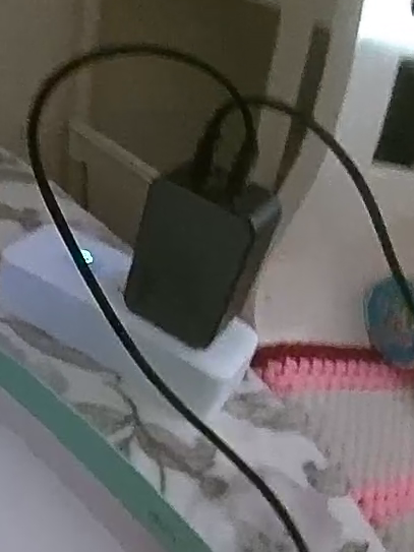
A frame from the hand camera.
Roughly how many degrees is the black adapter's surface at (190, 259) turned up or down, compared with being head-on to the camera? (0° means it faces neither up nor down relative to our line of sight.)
24 deg down.
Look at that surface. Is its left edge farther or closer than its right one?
Farther.
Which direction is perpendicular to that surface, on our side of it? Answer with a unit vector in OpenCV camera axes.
(-0.34, 0.40, -0.85)
